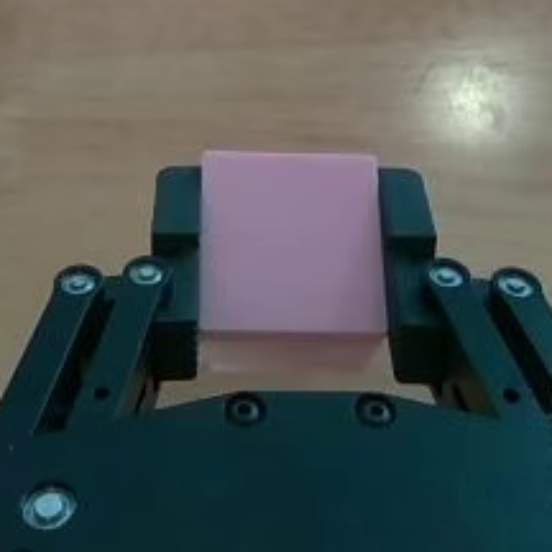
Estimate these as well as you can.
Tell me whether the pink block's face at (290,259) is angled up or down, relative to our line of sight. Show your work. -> Normal (right, down, forward): x=0.04, y=-0.45, z=-0.89
Result: up
